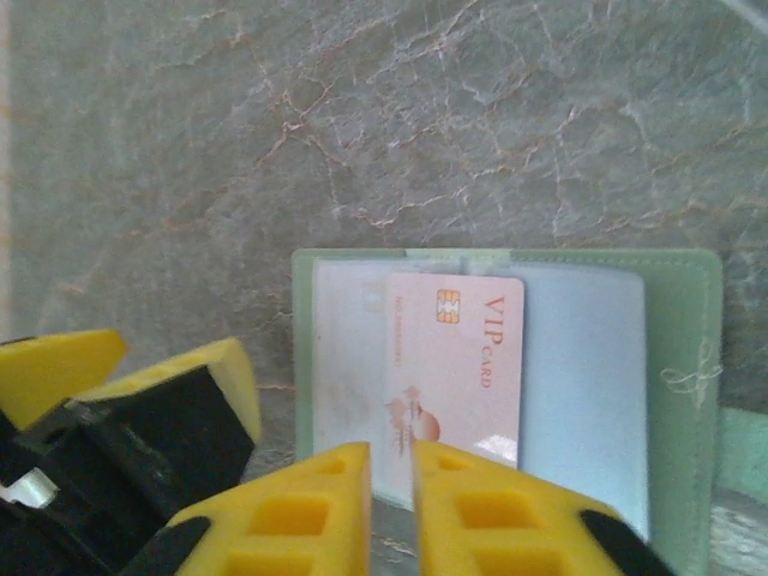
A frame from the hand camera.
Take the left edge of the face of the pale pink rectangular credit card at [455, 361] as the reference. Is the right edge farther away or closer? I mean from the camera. Closer
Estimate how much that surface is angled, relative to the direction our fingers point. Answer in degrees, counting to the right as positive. -40
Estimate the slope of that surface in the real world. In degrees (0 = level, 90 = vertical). 1°
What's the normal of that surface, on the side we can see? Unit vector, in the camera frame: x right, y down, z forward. [-0.62, 0.06, -0.78]
